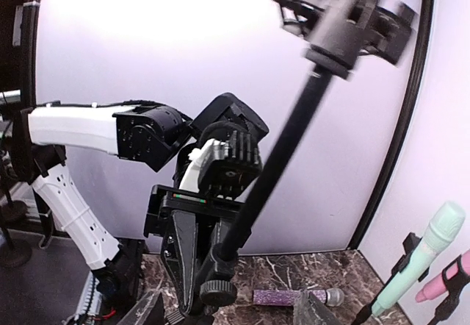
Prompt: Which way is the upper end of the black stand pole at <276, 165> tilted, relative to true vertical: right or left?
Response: right

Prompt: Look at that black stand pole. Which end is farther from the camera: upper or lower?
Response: lower

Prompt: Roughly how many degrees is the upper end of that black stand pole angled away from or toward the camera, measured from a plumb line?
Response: toward by 6°

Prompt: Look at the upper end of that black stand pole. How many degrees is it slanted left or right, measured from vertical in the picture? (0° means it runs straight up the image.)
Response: right by 28°

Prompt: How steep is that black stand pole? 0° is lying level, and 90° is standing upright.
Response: 77°

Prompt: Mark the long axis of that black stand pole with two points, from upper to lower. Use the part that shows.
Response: <324, 68> and <223, 259>

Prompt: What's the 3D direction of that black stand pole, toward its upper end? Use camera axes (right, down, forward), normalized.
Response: x=0.35, y=-0.80, z=-0.49

